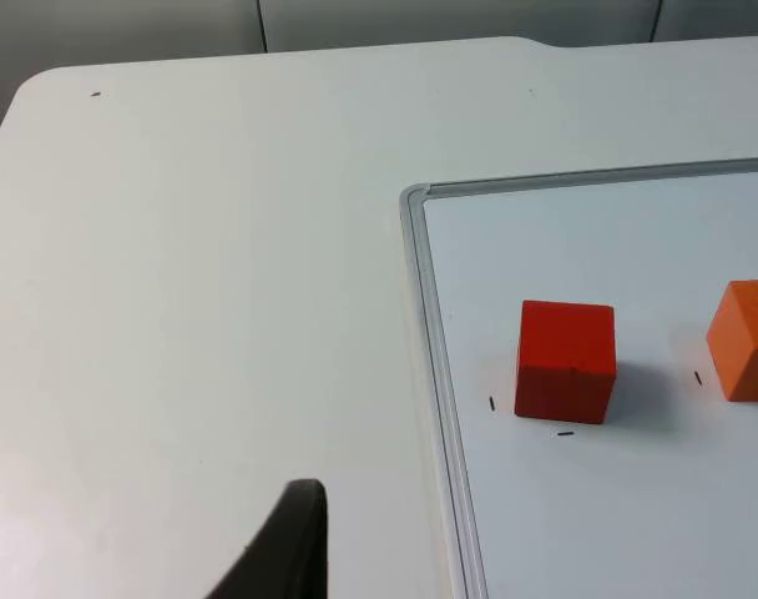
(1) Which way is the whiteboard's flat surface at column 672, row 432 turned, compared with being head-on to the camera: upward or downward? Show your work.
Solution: Normal (right, down, forward): x=-0.05, y=-0.68, z=-0.73
Result: upward
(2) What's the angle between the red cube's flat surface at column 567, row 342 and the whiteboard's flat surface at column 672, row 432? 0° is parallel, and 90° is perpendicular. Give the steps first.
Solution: Normal (right, down, forward): x=-0.07, y=-0.68, z=-0.73
Other normal: x=-0.05, y=-0.68, z=-0.73
Result: 1°
